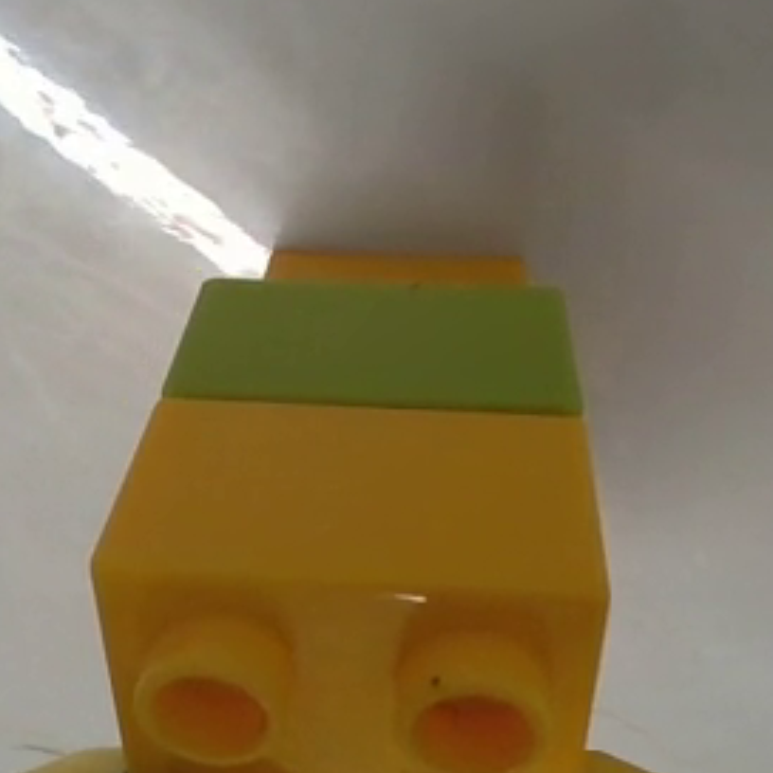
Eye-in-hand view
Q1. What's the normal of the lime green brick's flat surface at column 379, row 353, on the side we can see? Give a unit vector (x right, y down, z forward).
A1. x=0.01, y=-0.85, z=-0.53

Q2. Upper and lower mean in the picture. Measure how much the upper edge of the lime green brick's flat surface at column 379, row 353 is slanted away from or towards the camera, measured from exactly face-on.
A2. Away from the camera by 60 degrees

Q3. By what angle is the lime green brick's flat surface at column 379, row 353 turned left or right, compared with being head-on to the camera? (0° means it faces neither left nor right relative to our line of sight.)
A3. Right by 1 degree

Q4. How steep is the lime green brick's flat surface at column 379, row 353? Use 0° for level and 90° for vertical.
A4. 89 degrees

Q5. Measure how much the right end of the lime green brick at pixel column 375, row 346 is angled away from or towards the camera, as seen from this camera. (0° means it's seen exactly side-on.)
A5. Towards the camera by 6 degrees

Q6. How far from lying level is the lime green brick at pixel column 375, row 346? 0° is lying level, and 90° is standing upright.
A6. 3 degrees

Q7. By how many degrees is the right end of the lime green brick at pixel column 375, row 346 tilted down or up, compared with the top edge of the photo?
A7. Down by 4 degrees

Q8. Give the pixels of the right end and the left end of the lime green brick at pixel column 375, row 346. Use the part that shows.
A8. column 585, row 359 and column 169, row 332

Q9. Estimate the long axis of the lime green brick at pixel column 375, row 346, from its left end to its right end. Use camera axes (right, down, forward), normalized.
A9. x=0.99, y=0.07, z=-0.09

